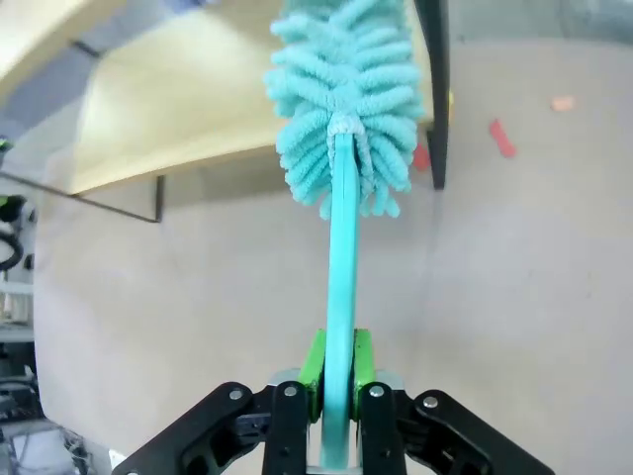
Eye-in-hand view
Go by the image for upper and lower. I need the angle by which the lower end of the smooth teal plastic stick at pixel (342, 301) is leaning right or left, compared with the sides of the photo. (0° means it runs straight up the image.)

2 deg left.

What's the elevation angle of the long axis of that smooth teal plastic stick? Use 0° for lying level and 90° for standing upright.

3 deg.

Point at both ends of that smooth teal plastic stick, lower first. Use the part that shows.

(334, 467) and (345, 134)

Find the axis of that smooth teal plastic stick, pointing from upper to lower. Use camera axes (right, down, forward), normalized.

[-0.04, 0.98, -0.18]

